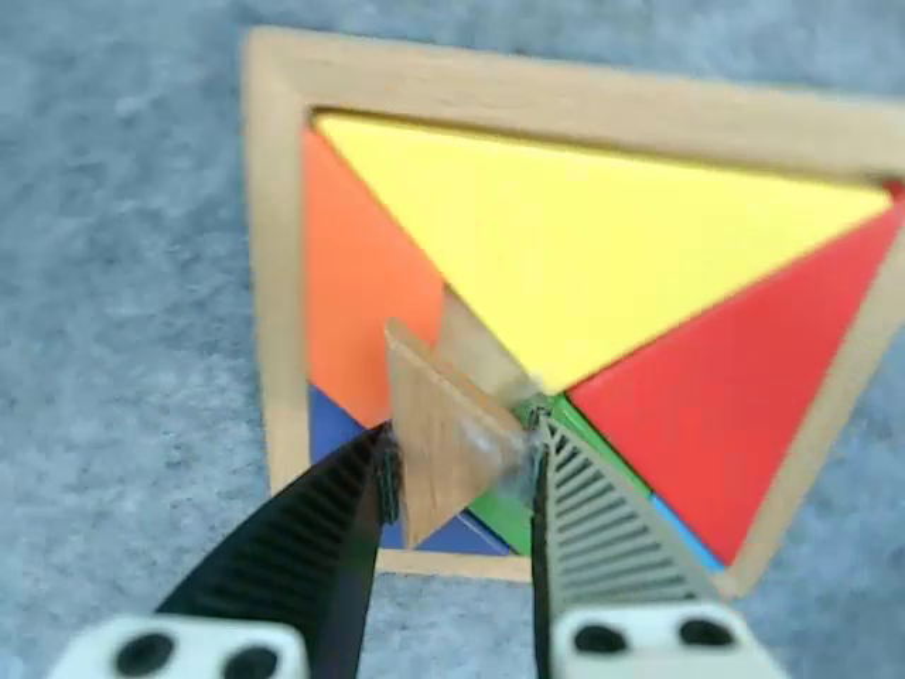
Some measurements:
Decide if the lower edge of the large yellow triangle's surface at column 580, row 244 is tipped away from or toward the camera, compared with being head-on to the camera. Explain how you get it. Normal (right, down, forward): (-0.02, 0.52, -0.85)
Result: Away
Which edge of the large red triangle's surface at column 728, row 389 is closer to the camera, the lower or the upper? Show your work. Normal (right, down, forward): (0.00, 0.53, -0.85)
Result: Upper
